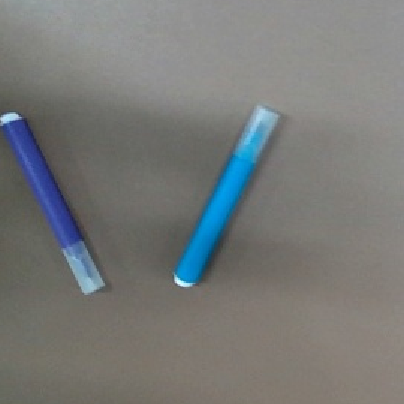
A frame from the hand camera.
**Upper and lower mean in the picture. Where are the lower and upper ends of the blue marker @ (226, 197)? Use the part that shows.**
(181, 286) and (270, 109)

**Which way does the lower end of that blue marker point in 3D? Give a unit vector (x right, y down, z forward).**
x=-0.42, y=0.86, z=0.29

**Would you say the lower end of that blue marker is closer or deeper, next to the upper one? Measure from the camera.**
deeper

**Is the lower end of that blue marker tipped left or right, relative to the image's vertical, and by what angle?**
27° left

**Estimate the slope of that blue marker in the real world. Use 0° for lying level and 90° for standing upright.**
2°

